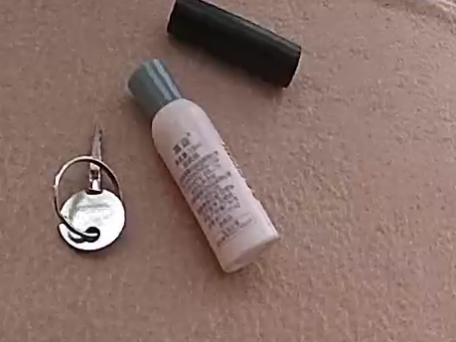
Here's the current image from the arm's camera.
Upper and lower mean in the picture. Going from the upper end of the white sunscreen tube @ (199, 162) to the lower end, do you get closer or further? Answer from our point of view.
closer
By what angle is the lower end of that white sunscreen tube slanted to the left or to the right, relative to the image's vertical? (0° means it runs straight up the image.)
right by 29°
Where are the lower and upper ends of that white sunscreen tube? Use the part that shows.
(251, 262) and (140, 65)
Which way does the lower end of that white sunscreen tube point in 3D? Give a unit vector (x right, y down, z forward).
x=0.50, y=0.80, z=-0.34
